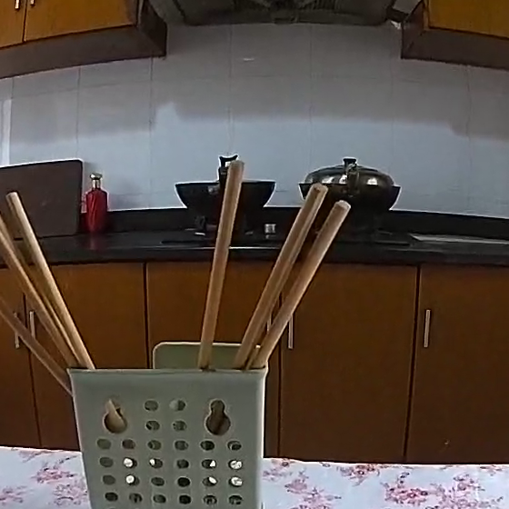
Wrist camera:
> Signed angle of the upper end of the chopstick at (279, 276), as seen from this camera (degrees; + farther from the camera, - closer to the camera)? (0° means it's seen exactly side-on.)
-26
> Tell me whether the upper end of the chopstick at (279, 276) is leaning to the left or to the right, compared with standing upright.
Right.
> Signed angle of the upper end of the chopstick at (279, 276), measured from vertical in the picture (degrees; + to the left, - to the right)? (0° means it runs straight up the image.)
-24
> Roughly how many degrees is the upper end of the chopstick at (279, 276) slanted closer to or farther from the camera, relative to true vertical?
20 degrees closer.
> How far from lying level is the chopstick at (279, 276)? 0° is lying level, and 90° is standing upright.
62 degrees.
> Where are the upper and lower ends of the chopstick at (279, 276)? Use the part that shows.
(321, 183) and (237, 369)
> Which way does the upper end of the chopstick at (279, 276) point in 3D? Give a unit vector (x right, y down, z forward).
[0.35, -0.84, -0.41]
